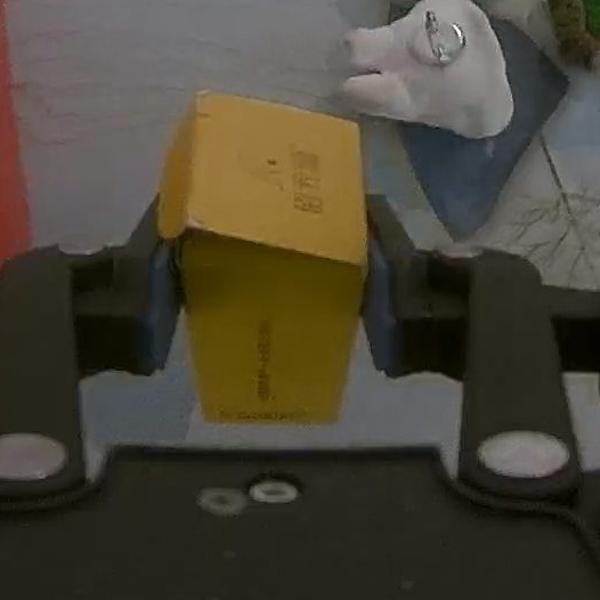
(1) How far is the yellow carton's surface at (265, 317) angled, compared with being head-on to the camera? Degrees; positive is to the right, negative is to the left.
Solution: -3
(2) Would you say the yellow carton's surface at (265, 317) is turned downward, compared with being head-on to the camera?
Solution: yes
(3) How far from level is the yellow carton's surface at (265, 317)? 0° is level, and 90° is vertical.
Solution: 70 degrees
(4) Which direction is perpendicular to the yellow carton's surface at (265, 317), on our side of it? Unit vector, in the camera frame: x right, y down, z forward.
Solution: x=0.00, y=0.79, z=-0.61
